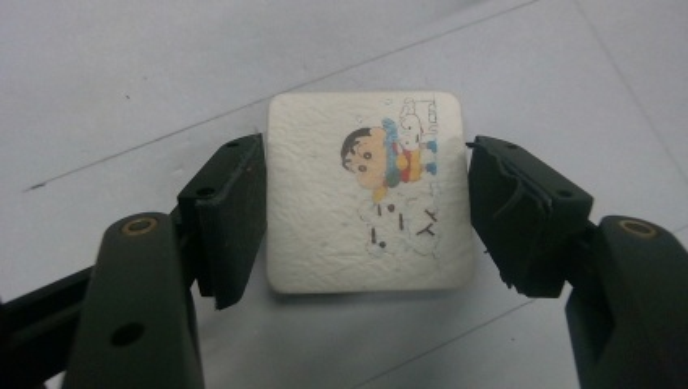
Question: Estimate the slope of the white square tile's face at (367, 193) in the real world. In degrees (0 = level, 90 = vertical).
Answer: 2°

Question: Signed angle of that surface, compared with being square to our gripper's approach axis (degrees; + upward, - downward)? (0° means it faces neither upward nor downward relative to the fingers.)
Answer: 27

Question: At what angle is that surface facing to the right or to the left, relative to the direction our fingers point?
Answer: right by 1°

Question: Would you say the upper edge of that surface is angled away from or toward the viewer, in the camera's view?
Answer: away

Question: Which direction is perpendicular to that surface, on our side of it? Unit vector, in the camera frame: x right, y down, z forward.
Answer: (0.02, -0.16, -0.99)

